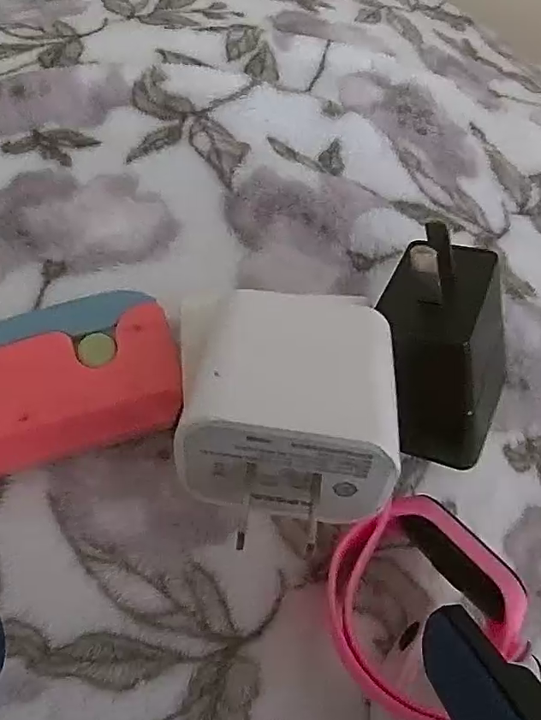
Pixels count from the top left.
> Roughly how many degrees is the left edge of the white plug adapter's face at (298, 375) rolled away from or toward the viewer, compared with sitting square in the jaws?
0 degrees
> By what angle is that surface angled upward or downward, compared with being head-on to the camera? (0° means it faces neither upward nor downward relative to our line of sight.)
upward by 47 degrees
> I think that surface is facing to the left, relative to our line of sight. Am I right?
no
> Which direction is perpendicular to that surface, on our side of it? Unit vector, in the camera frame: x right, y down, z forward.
x=0.10, y=-0.74, z=-0.66
